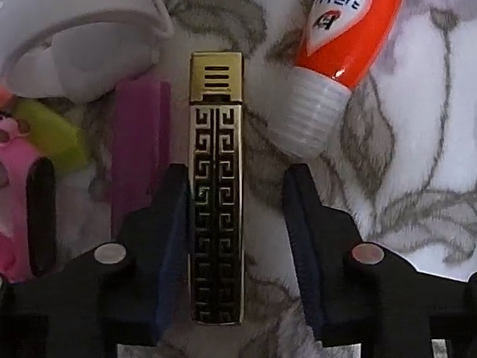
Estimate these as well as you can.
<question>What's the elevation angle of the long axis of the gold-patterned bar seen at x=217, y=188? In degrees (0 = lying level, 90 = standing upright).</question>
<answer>3 degrees.</answer>
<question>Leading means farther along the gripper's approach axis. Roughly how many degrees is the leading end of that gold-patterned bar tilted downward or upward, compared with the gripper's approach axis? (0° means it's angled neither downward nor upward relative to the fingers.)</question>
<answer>Upward by 63 degrees.</answer>
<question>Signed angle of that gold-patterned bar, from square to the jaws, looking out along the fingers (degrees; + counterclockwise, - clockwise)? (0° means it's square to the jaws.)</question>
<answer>0</answer>
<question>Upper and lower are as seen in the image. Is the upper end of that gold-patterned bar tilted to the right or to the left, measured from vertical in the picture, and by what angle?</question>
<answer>0 degrees.</answer>
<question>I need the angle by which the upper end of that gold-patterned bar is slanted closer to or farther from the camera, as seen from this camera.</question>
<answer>Closer to the camera by 5 degrees.</answer>
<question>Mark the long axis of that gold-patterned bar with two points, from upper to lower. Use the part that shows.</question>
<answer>x=217, y=52 and x=218, y=324</answer>
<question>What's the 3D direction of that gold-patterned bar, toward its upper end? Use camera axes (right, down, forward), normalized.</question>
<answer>x=0.00, y=-1.00, z=-0.06</answer>
